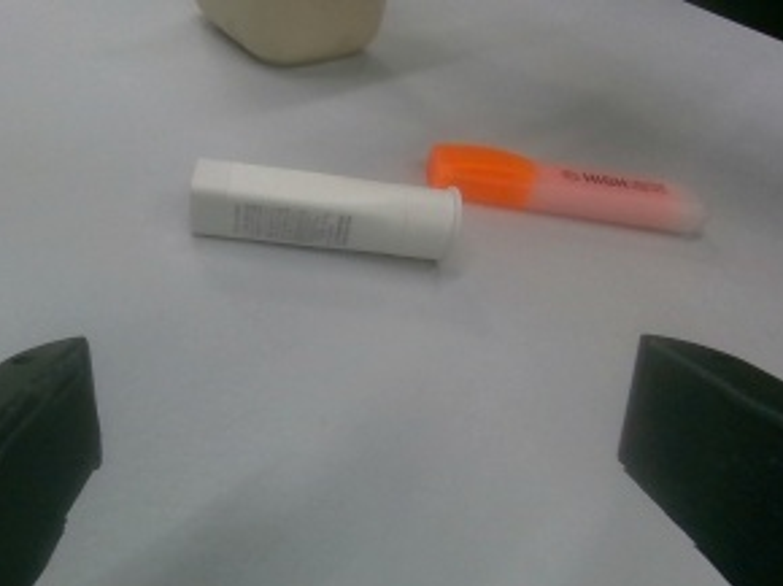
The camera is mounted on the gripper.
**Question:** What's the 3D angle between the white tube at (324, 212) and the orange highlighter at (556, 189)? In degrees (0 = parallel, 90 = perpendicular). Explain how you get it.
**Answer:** Ends: left (191, 197); right (458, 228)
Axis, right to left (right, down, forward): x=-0.97, y=-0.11, z=-0.20
Other ends: right (705, 214); left (427, 167)
Other axis, left to right: x=0.97, y=0.14, z=0.22
Result: 2 degrees

